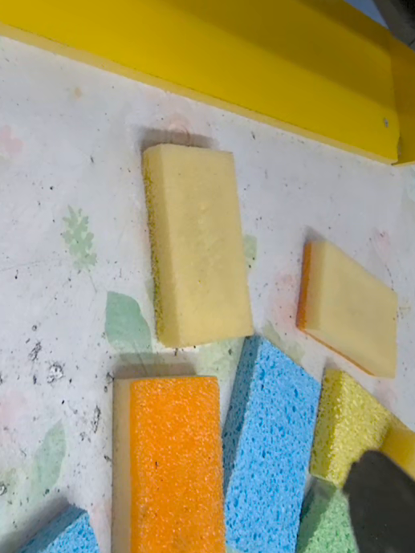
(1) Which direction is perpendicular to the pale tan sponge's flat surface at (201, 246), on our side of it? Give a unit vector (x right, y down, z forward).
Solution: (0.75, -0.07, -0.66)
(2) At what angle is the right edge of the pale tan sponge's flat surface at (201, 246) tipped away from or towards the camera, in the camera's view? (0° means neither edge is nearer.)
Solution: away by 48°
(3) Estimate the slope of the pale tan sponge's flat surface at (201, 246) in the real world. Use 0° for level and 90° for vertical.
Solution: 1°
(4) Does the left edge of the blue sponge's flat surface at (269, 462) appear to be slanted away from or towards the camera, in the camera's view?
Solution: towards
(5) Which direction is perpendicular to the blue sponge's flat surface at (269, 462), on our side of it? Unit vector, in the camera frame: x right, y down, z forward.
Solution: (0.75, -0.08, -0.65)
